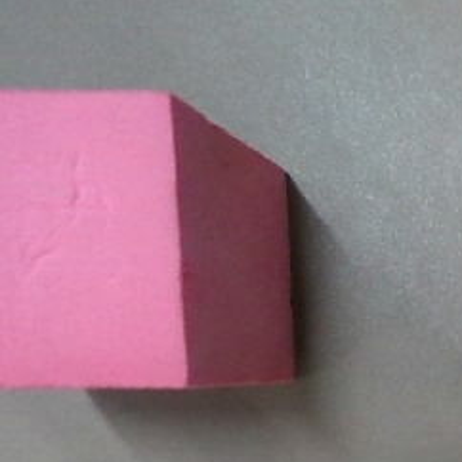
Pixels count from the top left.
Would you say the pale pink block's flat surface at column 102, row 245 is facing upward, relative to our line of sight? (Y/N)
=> Y
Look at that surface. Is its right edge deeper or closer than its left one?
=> closer
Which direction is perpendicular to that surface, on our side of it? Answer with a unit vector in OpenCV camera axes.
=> x=-0.39, y=-0.17, z=-0.90
